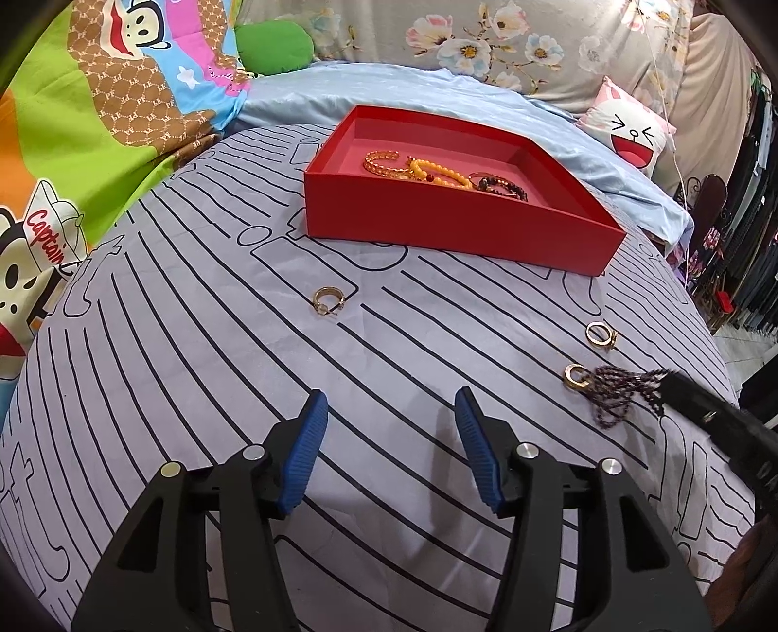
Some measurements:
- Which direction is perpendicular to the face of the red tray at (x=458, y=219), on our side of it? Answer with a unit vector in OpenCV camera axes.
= (-0.03, 0.79, -0.62)
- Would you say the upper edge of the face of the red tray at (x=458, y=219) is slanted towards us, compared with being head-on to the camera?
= yes
